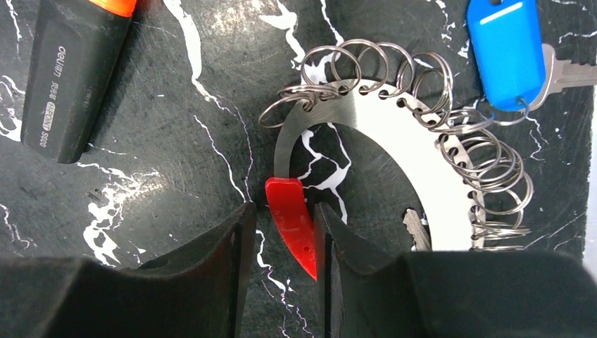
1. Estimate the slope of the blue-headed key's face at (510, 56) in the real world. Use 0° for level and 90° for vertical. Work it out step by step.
Normal (right, down, forward): [-0.22, 0.41, -0.88]
Up: [-0.04, 0.44, -0.90]
Result: 10 degrees
